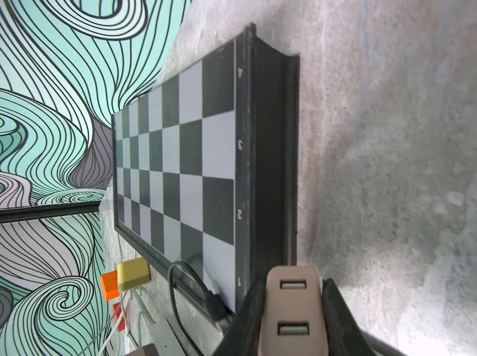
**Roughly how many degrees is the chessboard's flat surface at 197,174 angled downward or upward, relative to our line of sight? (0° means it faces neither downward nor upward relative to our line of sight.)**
4 degrees down

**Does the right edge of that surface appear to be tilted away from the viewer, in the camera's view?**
no

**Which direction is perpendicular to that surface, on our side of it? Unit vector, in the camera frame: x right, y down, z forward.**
x=-0.80, y=0.04, z=-0.60

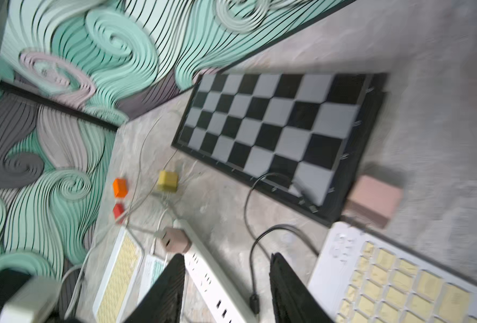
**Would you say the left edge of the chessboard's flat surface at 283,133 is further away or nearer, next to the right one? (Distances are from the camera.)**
further away

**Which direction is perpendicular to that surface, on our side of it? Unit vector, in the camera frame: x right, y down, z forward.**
x=-0.53, y=-0.25, z=-0.81

